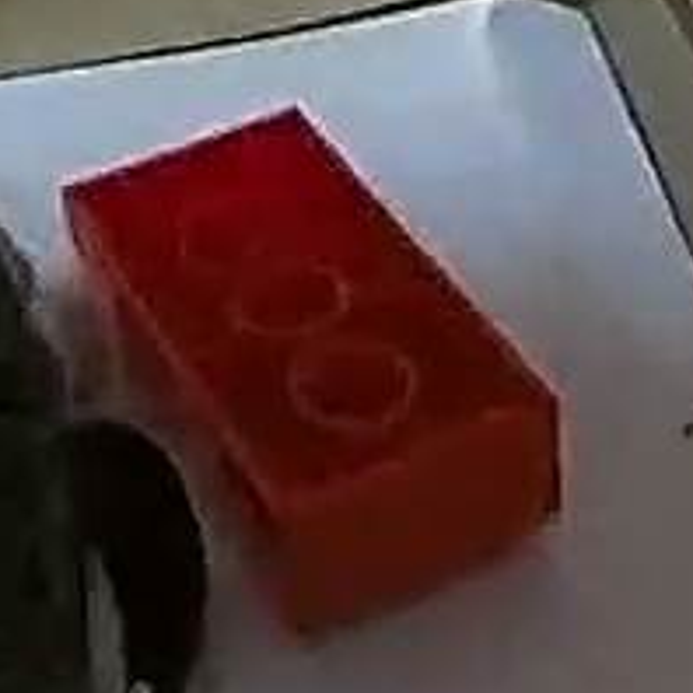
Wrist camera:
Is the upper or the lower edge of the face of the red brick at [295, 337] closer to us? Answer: the lower edge
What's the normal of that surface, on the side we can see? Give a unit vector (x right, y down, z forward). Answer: [-0.11, -0.73, -0.67]
